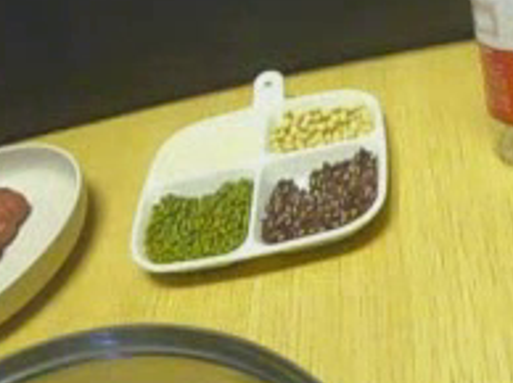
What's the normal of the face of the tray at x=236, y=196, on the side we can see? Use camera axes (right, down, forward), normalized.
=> x=-0.35, y=-0.75, z=-0.57
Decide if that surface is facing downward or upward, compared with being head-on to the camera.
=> Up.
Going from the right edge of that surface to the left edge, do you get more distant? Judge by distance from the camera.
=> Yes.
